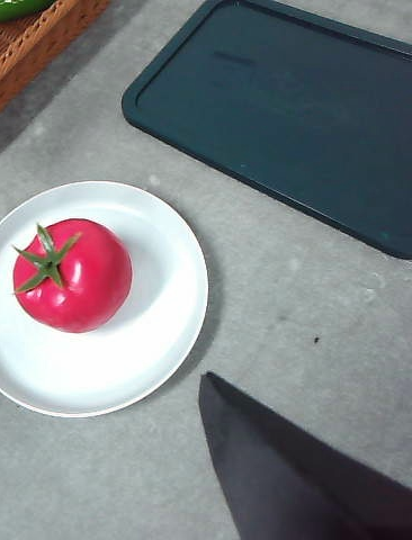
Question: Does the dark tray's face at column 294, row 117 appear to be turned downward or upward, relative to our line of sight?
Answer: Up

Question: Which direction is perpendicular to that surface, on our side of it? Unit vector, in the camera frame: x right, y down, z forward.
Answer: x=-0.03, y=-0.40, z=-0.91

